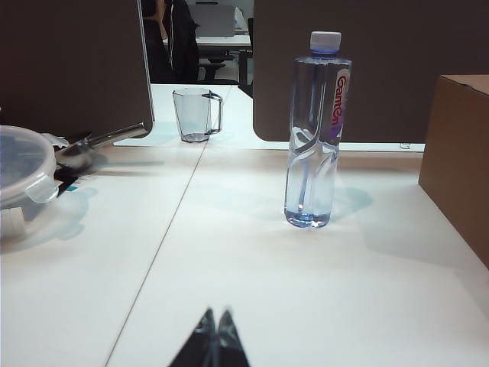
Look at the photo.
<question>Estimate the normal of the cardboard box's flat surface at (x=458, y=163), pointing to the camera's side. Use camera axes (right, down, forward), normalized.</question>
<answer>(-0.99, 0.00, 0.11)</answer>
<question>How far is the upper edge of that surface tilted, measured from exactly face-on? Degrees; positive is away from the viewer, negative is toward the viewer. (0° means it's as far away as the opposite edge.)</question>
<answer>1</answer>
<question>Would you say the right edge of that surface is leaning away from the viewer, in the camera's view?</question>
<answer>No</answer>
